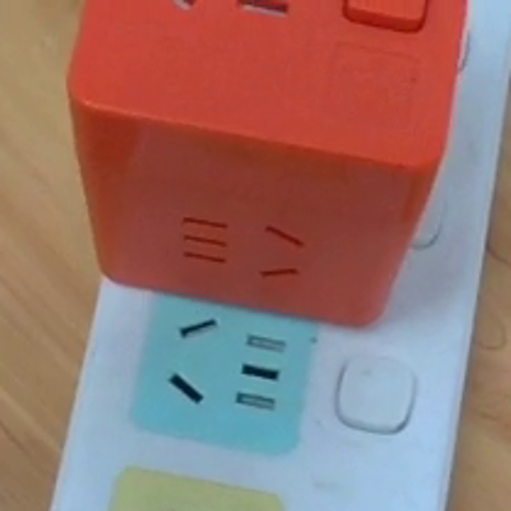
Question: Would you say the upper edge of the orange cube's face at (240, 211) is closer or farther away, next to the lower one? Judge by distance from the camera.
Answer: closer

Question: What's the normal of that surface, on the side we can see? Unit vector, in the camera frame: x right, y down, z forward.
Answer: x=-0.16, y=0.86, z=-0.49

